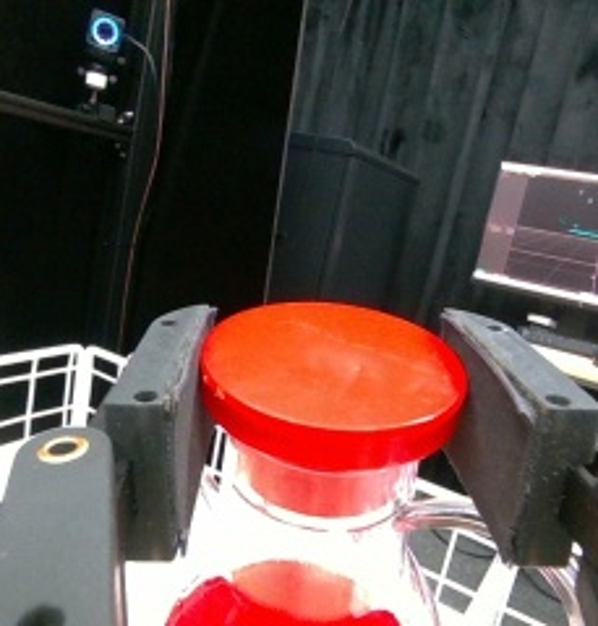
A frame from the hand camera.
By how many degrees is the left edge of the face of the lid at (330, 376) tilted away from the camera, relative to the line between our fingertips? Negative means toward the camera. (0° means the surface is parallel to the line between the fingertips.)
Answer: -4
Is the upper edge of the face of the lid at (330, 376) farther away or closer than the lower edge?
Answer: farther away
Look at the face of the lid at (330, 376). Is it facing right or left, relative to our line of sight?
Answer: right
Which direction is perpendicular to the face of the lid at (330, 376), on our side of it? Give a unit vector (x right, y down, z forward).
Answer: [0.09, -0.92, -0.39]
